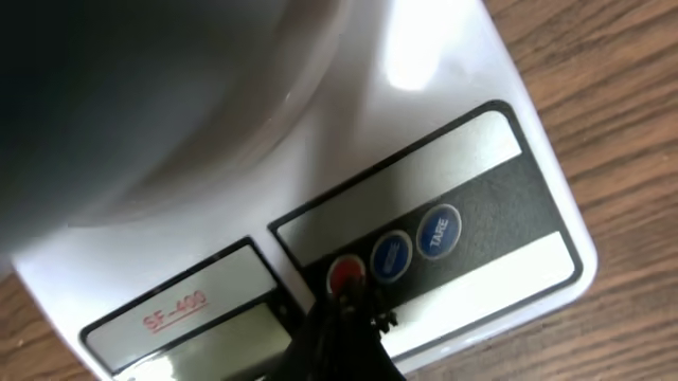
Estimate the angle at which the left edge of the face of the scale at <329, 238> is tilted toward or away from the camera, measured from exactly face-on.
6° away from the camera.
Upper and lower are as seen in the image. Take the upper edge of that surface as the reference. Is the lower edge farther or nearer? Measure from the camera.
Farther.
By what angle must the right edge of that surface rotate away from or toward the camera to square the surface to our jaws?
Turn it 3° away from the camera.
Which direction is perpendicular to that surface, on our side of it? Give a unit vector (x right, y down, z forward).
[-0.07, 0.25, -0.96]
